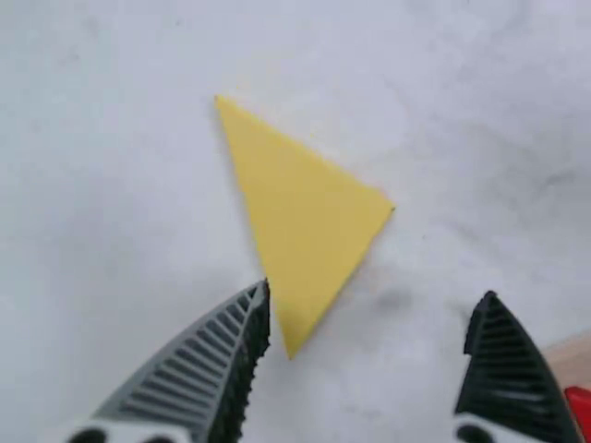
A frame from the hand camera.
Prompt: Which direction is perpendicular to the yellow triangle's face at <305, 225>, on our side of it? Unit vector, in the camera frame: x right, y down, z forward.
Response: [-0.18, 0.21, -0.96]

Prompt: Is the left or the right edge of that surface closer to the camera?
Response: the right edge

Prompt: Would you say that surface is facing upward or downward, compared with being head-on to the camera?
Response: downward

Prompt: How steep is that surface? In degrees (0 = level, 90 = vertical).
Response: 1°

